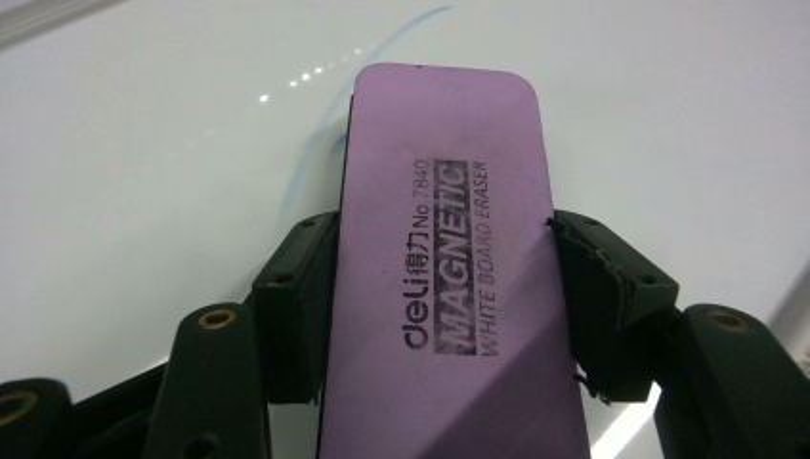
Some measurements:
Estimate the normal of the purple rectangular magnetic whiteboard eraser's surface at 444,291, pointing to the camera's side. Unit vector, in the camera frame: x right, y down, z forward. x=0.07, y=-0.40, z=-0.91
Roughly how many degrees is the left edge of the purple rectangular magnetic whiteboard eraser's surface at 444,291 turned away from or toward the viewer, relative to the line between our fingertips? 4° toward the viewer
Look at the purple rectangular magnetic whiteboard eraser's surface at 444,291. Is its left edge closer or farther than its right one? Closer
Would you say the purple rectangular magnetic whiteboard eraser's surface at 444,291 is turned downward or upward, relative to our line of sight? Upward
